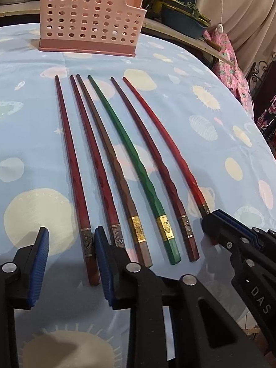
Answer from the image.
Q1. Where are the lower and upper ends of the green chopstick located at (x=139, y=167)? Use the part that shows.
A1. (x=176, y=263) and (x=88, y=76)

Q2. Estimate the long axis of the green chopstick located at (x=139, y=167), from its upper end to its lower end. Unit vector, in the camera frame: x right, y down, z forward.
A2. x=0.37, y=0.86, z=-0.35

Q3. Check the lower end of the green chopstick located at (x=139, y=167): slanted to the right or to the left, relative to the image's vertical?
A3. Right

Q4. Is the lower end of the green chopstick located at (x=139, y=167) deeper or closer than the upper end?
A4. Closer

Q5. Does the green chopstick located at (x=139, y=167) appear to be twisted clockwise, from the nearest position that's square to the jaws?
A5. Nope

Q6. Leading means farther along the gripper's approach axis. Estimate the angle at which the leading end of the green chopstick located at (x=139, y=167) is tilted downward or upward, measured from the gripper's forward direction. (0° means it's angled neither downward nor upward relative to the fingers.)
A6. Up by 46 degrees

